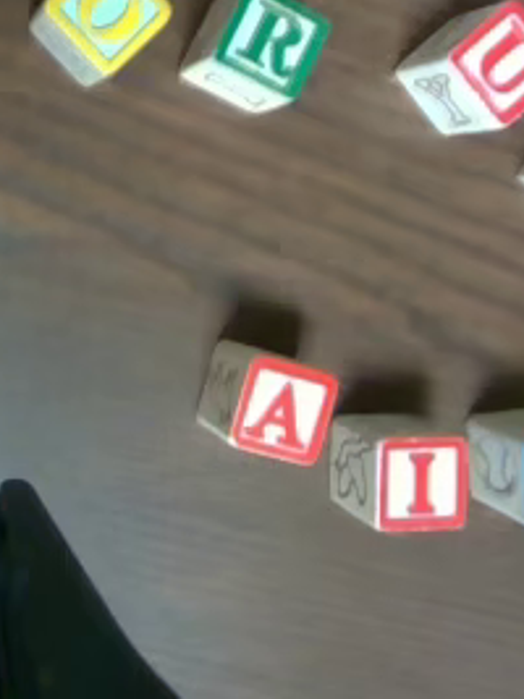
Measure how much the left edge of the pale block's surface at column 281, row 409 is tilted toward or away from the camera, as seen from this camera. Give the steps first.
Normal (right, down, forward): x=0.41, y=0.15, z=-0.90
Result: Toward the camera by 26 degrees

